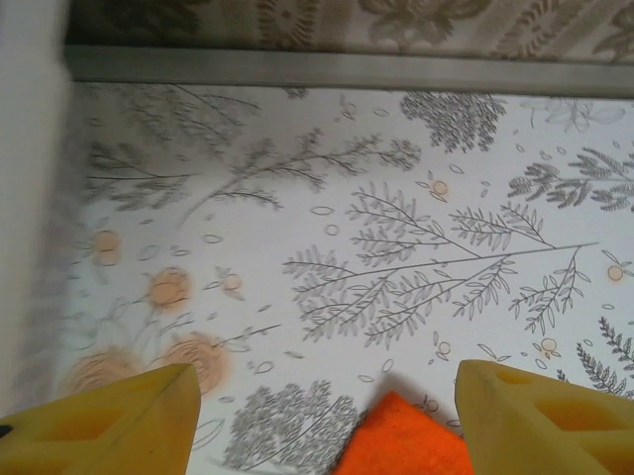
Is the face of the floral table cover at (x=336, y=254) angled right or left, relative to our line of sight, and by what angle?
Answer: 8° right
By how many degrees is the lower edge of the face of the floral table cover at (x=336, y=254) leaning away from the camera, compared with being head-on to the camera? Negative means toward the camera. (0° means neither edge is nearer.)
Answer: -6
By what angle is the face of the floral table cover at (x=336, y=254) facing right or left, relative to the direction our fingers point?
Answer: 8° right
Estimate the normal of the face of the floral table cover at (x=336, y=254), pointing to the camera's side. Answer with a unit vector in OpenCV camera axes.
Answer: (0.09, -0.15, -0.99)
